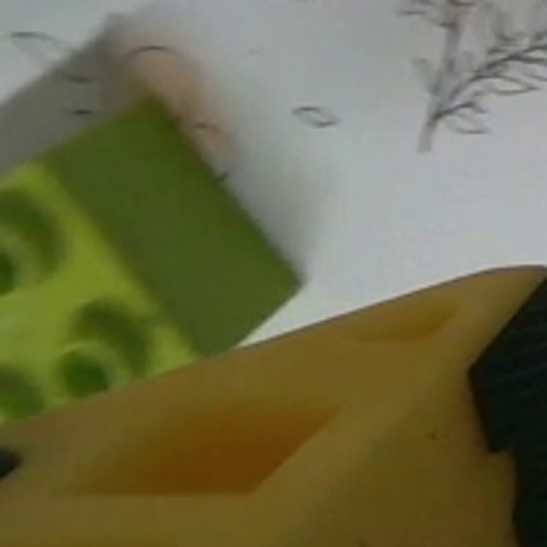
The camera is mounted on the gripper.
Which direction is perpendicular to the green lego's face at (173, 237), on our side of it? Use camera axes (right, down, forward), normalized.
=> [0.60, -0.37, -0.71]
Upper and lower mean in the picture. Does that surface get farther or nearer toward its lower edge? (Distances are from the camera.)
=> nearer
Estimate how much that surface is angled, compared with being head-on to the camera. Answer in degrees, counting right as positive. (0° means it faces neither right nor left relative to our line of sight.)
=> 38
